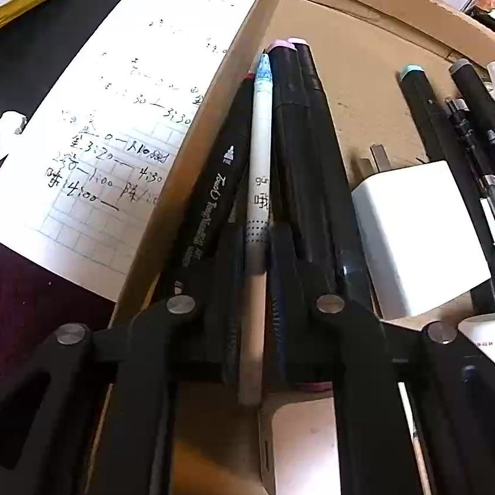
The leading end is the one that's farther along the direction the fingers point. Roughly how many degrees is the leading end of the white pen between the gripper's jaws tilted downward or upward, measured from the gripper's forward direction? 46 degrees up.
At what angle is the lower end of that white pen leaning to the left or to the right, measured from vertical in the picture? 2 degrees left.
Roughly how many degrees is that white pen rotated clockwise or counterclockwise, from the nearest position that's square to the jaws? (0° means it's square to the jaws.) 3 degrees CW.
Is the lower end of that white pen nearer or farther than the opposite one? Nearer.
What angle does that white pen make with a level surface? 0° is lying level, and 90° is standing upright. 1 degree.
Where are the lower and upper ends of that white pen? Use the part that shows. (250, 405) and (263, 53)
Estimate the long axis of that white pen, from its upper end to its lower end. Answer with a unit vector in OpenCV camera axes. [-0.04, 0.98, -0.18]
